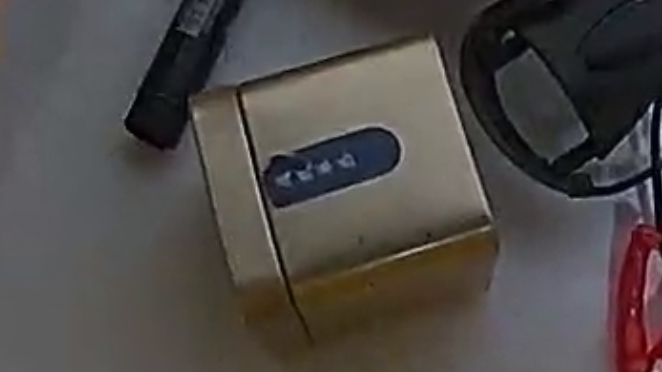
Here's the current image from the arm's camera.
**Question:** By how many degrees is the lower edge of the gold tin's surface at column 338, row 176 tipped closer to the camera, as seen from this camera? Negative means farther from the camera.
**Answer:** 18

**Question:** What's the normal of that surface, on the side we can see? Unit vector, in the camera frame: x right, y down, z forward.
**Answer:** (-0.06, -0.30, -0.95)

